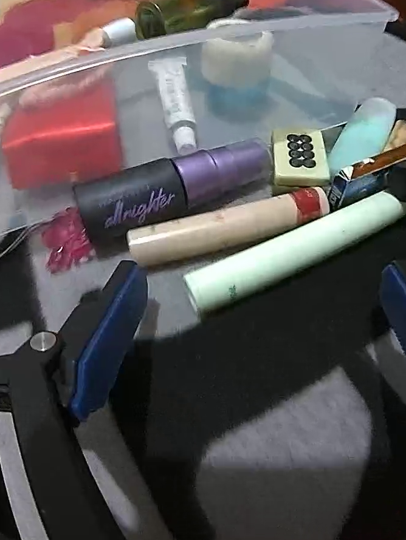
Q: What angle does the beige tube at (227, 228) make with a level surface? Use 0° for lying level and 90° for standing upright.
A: 1°
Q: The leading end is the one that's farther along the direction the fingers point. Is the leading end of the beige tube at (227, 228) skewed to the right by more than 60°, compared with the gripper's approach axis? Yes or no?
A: yes
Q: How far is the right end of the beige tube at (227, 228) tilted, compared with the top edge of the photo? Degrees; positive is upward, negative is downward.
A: 15
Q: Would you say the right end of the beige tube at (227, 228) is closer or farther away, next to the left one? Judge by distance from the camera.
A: farther away
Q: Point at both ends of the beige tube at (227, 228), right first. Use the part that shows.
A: (326, 201) and (129, 253)
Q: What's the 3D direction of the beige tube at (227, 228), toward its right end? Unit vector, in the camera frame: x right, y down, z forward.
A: (0.96, -0.27, 0.08)
